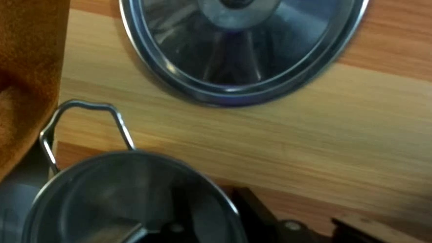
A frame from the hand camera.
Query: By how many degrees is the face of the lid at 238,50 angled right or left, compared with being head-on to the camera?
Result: 4° right
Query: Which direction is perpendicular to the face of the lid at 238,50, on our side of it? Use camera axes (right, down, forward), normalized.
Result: (0.02, 0.08, -1.00)
